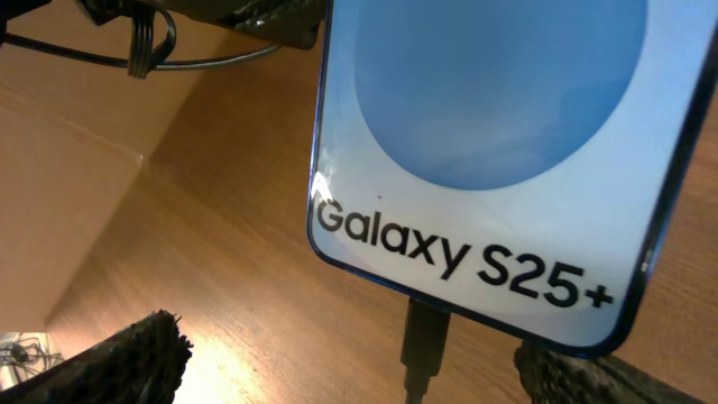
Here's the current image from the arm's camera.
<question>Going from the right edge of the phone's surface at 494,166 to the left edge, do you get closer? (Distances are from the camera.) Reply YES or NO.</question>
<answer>NO</answer>
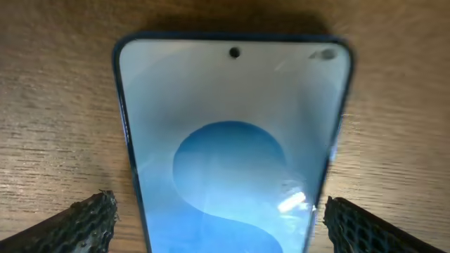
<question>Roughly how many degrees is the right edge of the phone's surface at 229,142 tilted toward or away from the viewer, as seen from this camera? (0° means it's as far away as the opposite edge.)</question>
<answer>Away by 3 degrees.</answer>
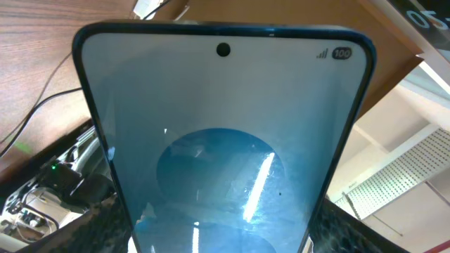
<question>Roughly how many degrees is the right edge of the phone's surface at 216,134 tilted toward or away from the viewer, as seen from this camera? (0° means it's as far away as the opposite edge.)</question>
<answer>Toward by 2 degrees.</answer>
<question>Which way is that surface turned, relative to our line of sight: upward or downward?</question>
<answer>Down.</answer>
